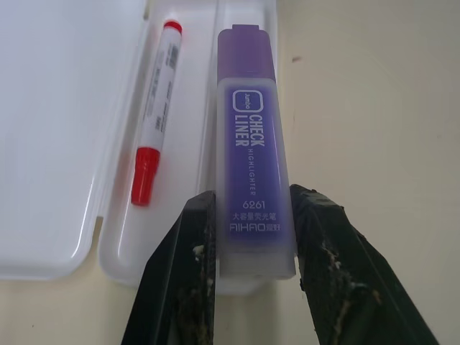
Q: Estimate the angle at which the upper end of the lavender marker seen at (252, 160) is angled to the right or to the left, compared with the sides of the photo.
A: 2 degrees left.
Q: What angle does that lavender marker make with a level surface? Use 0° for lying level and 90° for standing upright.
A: 8 degrees.
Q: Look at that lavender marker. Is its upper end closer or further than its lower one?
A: Further.
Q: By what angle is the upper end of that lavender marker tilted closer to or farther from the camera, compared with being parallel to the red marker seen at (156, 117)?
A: 3 degrees farther.
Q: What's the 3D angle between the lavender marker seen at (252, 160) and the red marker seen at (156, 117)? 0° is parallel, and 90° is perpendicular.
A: 5 degrees.
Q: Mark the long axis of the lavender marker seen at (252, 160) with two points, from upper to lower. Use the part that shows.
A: (248, 23) and (256, 292)
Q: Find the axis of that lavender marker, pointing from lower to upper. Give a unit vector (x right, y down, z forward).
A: x=0.01, y=-0.90, z=0.44
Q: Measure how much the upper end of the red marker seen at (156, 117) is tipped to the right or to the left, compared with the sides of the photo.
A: 11 degrees right.
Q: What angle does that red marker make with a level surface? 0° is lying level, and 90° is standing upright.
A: 5 degrees.
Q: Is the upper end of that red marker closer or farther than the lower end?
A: Farther.
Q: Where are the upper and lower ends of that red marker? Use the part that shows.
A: (174, 21) and (139, 206)
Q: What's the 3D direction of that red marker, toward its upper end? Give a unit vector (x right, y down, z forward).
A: x=0.06, y=-0.92, z=0.38
